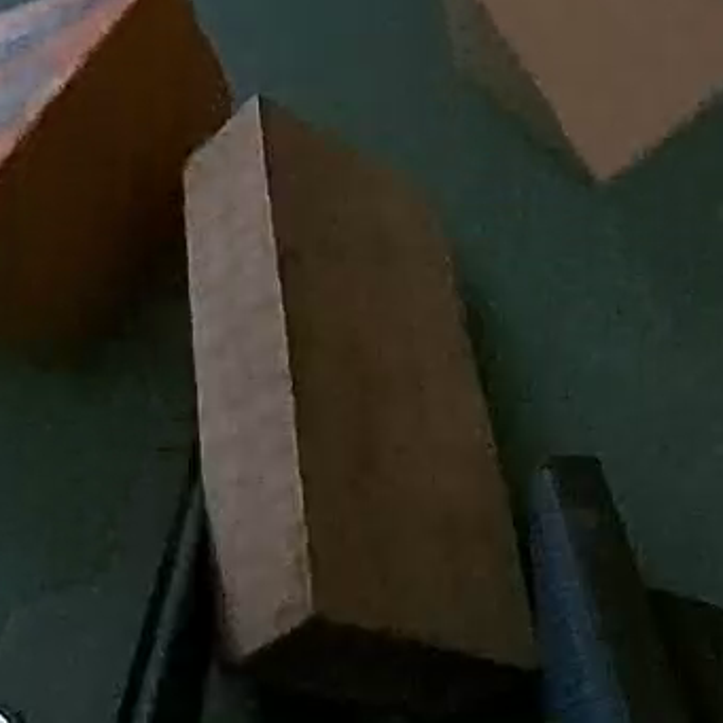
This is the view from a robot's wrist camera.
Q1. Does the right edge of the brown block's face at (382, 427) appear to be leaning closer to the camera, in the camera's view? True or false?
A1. false

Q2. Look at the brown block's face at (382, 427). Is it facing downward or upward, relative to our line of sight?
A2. upward

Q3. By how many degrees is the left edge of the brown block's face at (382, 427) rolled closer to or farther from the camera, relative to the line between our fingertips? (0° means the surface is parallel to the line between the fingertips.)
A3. 40° closer to the camera

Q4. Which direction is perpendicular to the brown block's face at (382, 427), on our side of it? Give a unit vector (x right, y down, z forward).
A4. (0.64, -0.49, -0.59)

